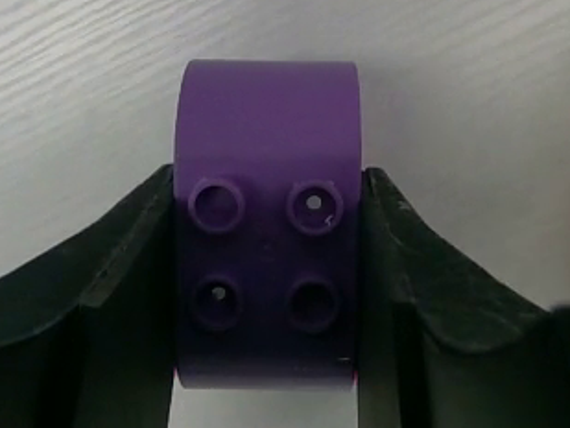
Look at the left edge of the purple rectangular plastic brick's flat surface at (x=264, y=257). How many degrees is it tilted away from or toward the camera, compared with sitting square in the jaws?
Away from the camera by 1 degree
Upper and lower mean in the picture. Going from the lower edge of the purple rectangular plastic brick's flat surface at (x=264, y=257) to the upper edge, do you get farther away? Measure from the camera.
No
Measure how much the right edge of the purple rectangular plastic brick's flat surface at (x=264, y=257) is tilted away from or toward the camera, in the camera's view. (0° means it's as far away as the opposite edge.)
Toward the camera by 4 degrees
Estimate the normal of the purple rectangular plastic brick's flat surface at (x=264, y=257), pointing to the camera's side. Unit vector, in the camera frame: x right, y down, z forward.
(-0.03, 0.16, -0.99)
